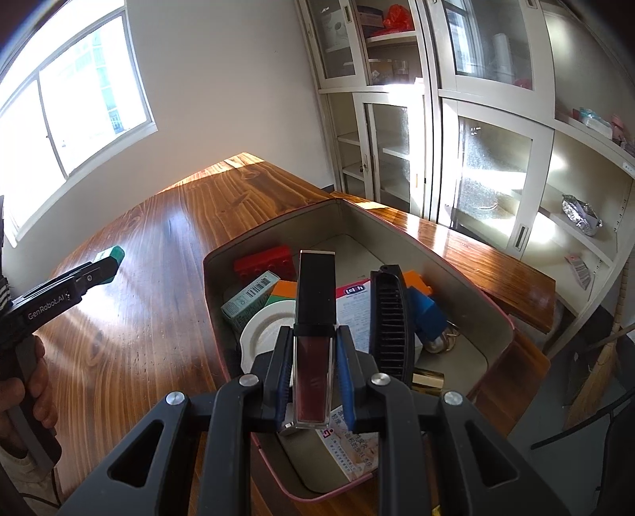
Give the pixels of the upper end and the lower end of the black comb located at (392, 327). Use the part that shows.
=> (382, 266) and (399, 388)
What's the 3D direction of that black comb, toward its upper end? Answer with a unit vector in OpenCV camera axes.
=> x=0.07, y=-0.65, z=0.76
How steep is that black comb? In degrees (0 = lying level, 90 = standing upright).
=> 1°
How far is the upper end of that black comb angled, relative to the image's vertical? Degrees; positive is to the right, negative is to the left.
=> -8
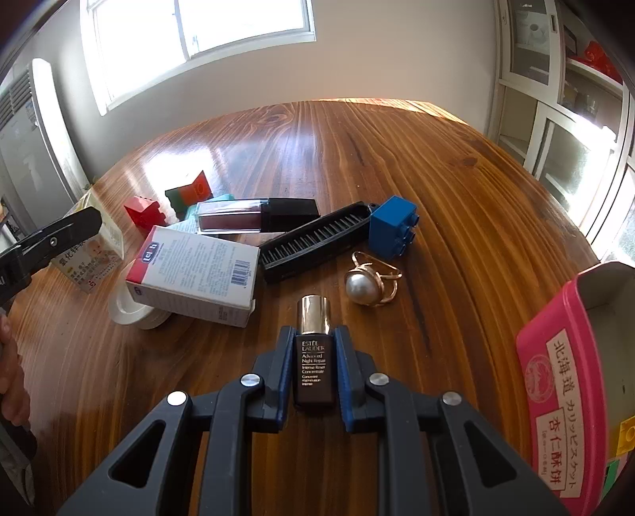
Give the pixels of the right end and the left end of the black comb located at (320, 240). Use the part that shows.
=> (380, 210) and (261, 272)
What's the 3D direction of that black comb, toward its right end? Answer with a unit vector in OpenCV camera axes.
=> x=0.84, y=-0.46, z=0.31
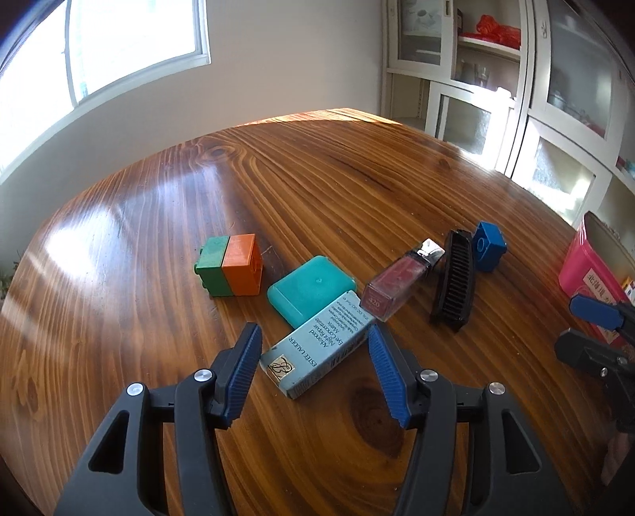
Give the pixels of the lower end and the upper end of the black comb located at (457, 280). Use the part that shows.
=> (449, 329) and (460, 229)
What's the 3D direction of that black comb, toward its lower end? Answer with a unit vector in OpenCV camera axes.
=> x=-0.47, y=0.64, z=-0.61
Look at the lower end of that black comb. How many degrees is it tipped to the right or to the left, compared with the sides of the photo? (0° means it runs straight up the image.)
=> 6° left
